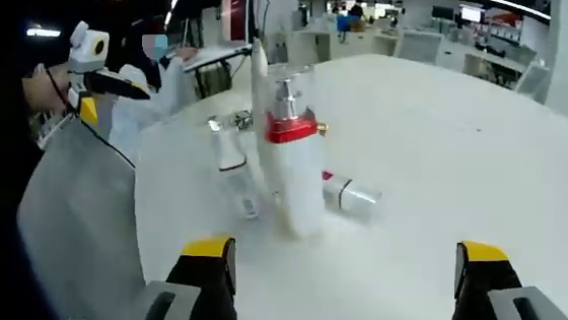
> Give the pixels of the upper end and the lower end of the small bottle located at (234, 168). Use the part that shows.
(220, 116) and (253, 218)
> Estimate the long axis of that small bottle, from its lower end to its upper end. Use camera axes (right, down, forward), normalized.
x=-0.13, y=-0.81, z=-0.57
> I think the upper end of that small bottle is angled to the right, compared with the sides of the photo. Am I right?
No.
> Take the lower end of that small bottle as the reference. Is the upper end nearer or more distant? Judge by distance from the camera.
Nearer.
